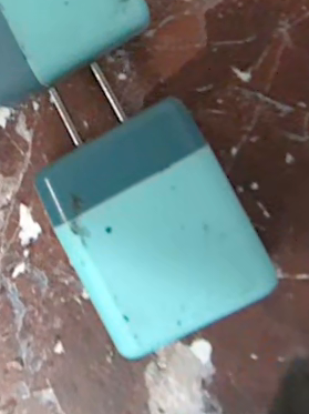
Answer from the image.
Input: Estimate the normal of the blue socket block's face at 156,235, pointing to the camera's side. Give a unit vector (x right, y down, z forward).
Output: [0.01, 0.16, -0.99]
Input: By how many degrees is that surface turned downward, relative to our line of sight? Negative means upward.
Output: 11
